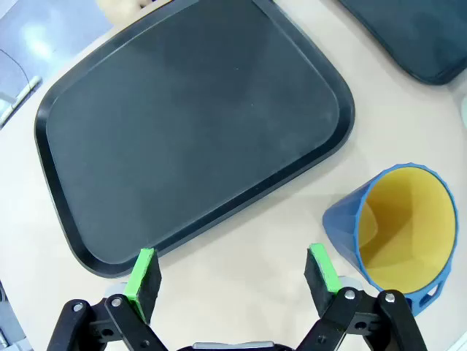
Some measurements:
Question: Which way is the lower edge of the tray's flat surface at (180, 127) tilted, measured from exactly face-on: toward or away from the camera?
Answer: Toward the camera

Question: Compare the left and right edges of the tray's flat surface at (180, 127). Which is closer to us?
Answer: The right edge

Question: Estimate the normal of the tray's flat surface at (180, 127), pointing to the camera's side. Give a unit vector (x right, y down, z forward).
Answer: (-0.10, -0.14, -0.98)

